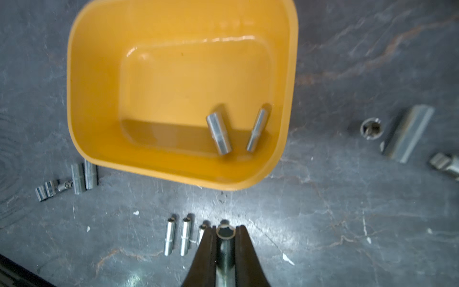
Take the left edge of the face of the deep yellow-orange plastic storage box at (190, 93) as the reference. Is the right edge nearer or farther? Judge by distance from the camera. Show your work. Normal (right, down, forward): (-0.26, 0.07, -0.96)
Result: Nearer.
